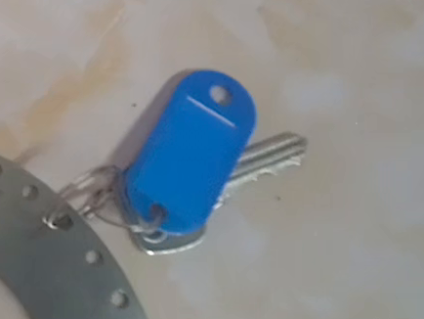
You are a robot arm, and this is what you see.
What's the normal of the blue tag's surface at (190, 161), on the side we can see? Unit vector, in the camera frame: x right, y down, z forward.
x=0.40, y=-0.22, z=-0.89
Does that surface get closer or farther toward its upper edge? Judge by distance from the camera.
Farther.
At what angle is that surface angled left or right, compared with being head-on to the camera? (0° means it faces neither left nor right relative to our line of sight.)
Right by 23°.
